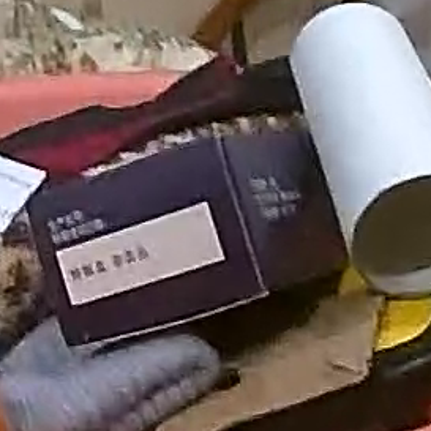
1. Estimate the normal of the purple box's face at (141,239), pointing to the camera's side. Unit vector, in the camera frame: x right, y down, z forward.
(-0.35, 0.05, -0.93)
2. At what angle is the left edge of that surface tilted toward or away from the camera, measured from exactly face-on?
Away by 24°
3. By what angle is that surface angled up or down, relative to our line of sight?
Down by 4°
